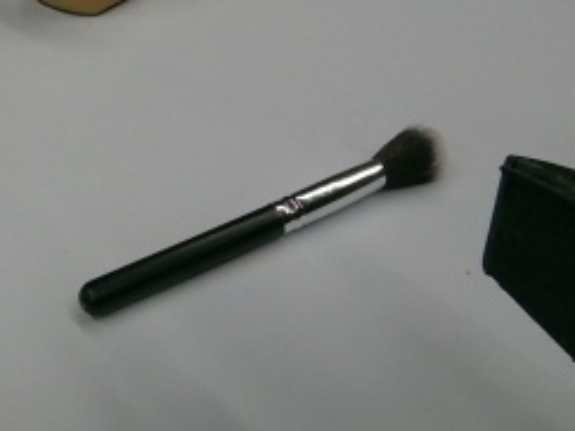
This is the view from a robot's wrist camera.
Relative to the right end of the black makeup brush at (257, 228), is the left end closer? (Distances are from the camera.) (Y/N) Y
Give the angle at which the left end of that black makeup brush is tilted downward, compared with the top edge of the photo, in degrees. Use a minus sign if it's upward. 24
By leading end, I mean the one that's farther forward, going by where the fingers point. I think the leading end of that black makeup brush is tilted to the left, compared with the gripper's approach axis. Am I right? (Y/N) N
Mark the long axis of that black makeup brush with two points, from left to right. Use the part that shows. (81, 306) and (439, 146)
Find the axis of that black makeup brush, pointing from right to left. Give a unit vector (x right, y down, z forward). [-0.84, 0.39, -0.38]
